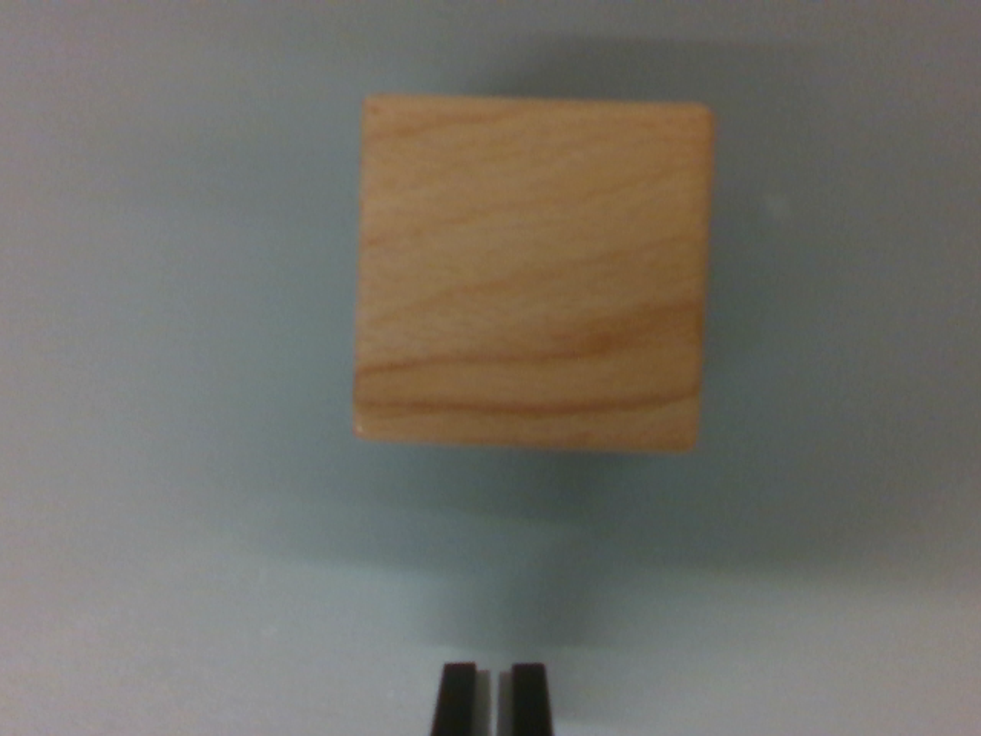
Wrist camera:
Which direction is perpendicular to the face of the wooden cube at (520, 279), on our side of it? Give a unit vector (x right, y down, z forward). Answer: [-0.02, 0.05, -1.00]
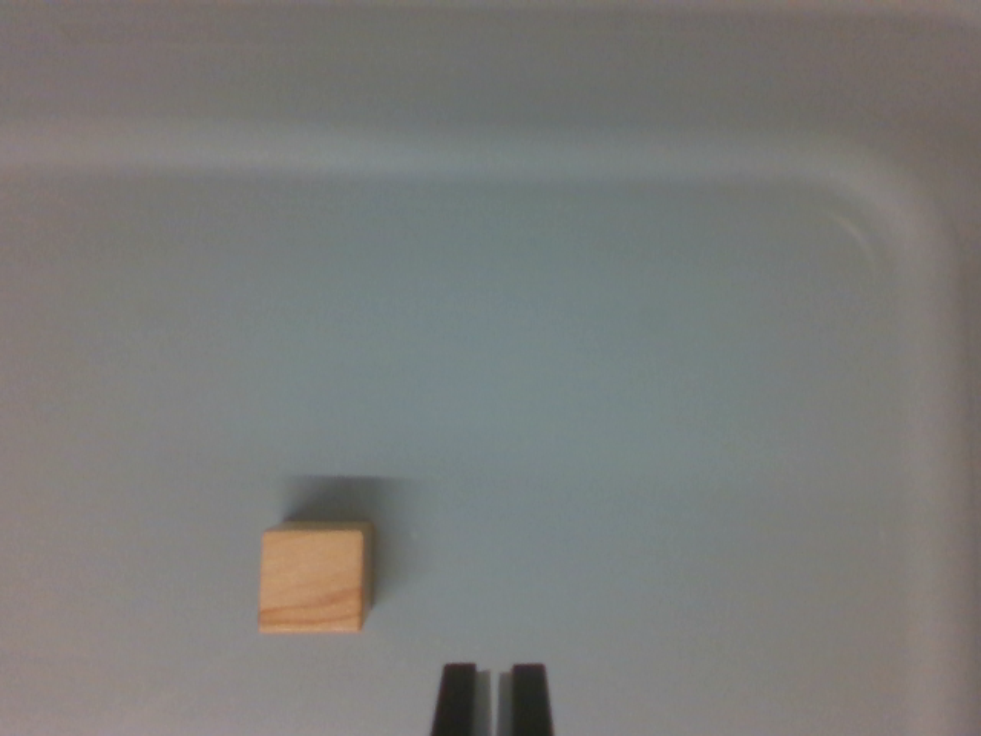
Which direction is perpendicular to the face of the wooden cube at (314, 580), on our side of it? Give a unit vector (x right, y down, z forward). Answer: [0.03, -0.06, -1.00]
